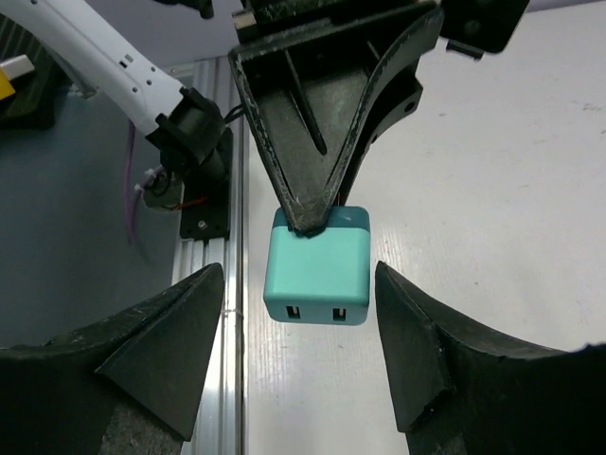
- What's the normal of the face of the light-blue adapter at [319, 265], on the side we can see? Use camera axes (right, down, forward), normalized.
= (-0.08, -0.51, -0.85)
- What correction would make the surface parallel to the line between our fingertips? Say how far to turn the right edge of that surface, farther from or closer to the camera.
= Turn it 3° farther from the camera
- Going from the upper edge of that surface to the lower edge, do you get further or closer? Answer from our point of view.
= Closer
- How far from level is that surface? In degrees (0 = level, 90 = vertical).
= 4°
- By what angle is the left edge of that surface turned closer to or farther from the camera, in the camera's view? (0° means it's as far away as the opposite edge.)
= 3° farther from the camera
